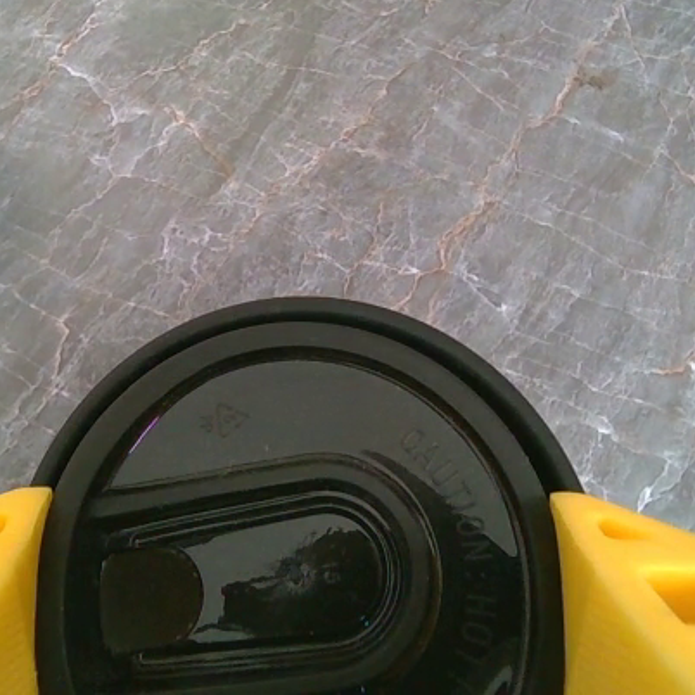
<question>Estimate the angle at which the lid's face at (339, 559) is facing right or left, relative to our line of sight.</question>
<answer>right by 1°</answer>
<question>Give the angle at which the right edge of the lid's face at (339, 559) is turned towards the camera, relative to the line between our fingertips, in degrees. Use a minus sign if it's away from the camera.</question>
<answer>1</answer>
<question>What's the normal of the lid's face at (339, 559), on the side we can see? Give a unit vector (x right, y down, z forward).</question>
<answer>x=0.02, y=-0.28, z=-0.96</answer>
